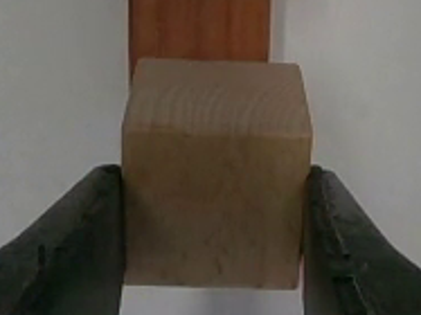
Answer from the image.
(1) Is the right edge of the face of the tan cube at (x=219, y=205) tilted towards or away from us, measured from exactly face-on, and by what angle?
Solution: 3° towards
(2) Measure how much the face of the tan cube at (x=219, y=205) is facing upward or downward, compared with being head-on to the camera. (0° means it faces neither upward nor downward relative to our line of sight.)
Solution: 29° down
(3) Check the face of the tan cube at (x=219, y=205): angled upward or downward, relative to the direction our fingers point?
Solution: up
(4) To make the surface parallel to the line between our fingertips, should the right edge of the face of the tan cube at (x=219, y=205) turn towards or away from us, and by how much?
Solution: 0°
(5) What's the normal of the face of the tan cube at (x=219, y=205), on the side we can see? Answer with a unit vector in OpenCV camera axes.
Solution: x=-0.05, y=0.43, z=-0.90
